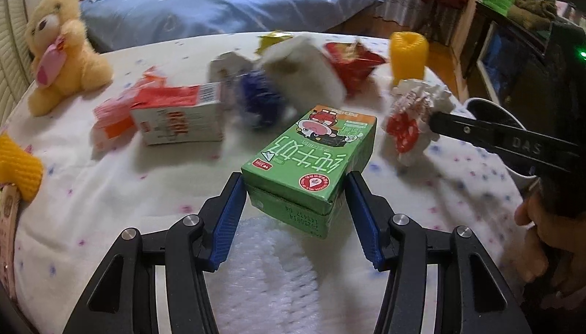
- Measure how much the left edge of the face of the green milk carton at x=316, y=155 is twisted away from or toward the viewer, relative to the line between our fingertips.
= 2 degrees away
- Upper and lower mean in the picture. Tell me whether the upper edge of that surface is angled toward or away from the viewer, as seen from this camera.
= away
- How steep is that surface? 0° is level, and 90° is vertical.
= 14 degrees
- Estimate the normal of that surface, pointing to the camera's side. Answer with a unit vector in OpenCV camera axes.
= [-0.03, -0.74, -0.67]
